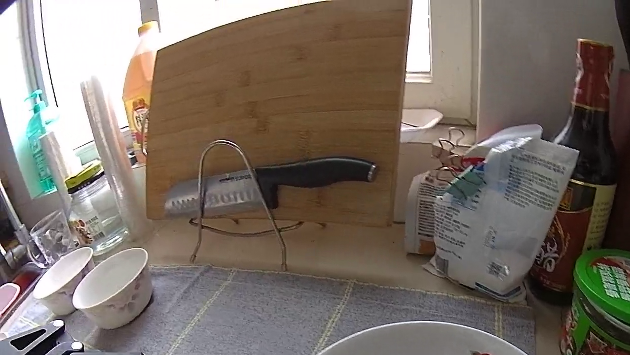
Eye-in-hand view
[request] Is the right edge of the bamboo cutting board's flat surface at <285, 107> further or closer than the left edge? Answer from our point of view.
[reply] Closer.
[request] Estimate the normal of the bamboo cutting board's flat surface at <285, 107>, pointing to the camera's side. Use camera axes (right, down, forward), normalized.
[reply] x=-0.45, y=-0.01, z=-0.89
